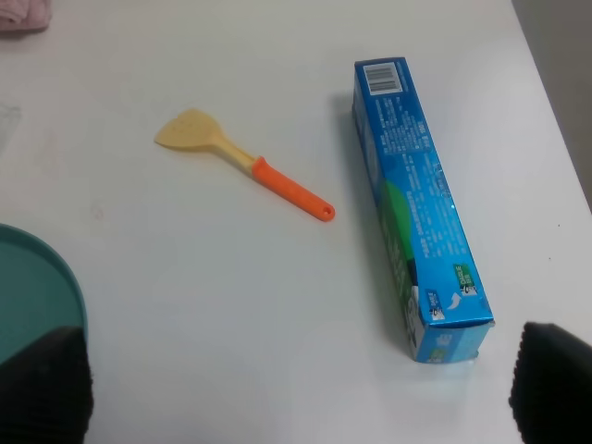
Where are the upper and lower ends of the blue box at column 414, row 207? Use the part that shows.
column 375, row 56 and column 455, row 361

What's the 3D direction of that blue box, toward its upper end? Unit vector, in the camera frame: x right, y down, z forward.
[-0.10, -0.83, 0.55]

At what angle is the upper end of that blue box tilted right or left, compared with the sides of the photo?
Left by 15 degrees.

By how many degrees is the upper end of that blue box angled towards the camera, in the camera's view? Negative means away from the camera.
-35

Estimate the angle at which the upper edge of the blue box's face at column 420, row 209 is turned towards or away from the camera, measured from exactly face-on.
Away by 36 degrees.

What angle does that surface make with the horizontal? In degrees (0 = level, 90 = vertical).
2 degrees.

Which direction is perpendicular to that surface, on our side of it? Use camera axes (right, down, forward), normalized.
[-0.04, -0.56, -0.83]

